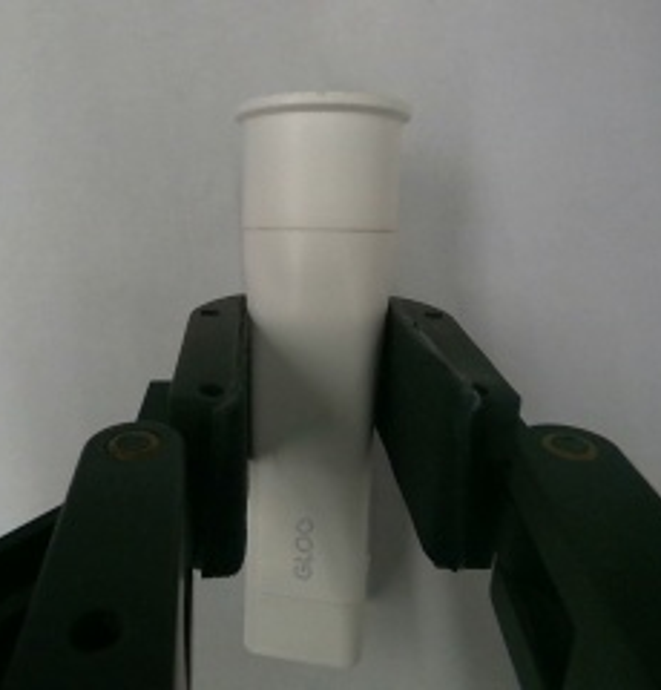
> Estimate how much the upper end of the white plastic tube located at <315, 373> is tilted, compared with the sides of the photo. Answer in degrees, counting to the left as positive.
-1
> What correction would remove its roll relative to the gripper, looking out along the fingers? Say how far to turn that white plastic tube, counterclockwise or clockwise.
turn it 1° counterclockwise
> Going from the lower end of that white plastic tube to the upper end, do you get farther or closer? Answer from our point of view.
closer
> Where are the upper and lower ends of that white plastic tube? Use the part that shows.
<322, 93> and <308, 663>
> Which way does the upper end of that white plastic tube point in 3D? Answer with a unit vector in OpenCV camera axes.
(0.03, -0.99, -0.15)
